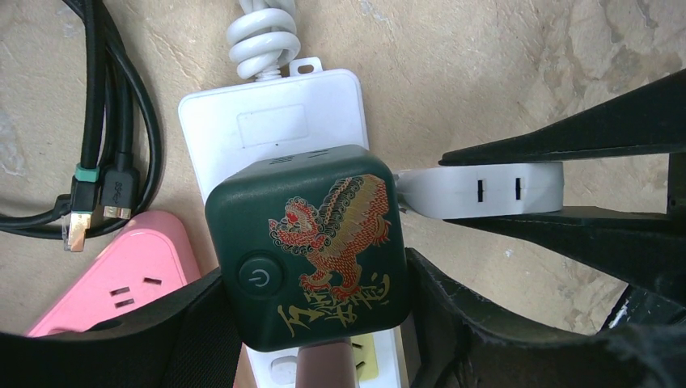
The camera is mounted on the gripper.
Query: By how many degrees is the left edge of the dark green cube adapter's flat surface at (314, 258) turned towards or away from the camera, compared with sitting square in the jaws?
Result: 3° towards the camera
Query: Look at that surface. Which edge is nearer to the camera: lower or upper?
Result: The upper edge
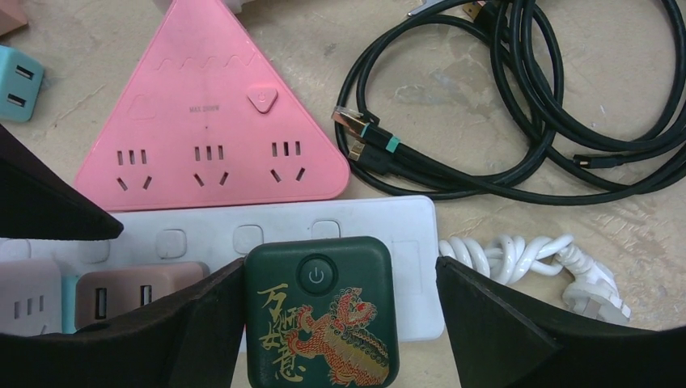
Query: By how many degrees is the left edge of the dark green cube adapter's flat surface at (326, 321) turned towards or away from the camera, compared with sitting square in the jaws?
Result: 0°
